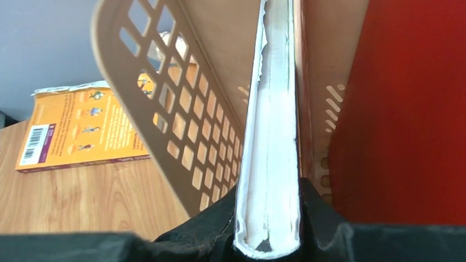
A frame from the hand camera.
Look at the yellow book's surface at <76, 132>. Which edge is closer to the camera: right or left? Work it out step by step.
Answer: Normal (right, down, forward): (-0.25, -0.43, -0.87)
Result: right
